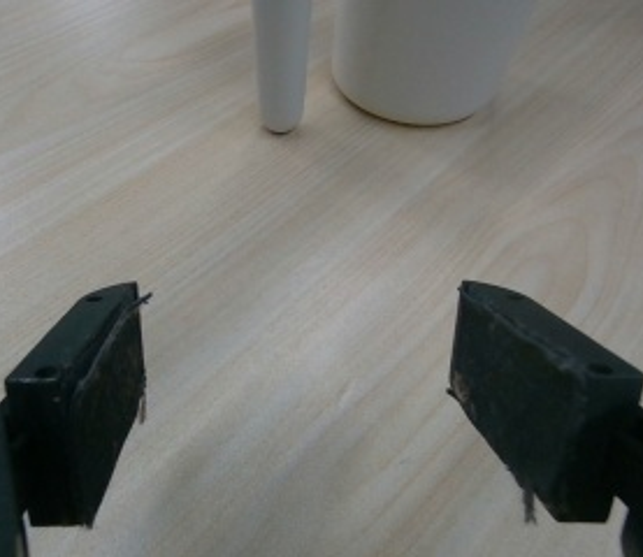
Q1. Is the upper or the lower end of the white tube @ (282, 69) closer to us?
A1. the upper end

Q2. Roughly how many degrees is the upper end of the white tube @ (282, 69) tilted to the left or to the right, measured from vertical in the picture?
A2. to the left by 2 degrees

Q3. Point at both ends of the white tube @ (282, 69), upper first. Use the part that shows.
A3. (280, 0) and (284, 133)

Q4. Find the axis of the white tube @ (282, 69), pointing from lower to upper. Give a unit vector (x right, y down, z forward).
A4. x=0.04, y=-0.54, z=-0.84

